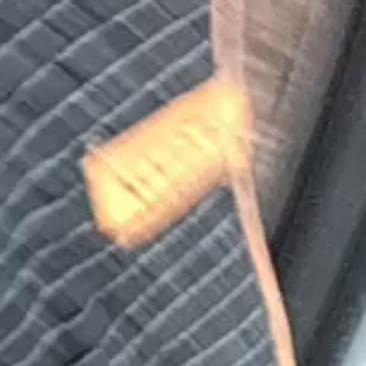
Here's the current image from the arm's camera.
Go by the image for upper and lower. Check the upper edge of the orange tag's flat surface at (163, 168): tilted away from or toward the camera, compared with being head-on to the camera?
toward
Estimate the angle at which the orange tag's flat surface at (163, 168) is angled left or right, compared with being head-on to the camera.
50° right
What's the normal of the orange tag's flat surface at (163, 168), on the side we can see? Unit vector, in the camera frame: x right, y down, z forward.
[0.77, 0.20, -0.61]
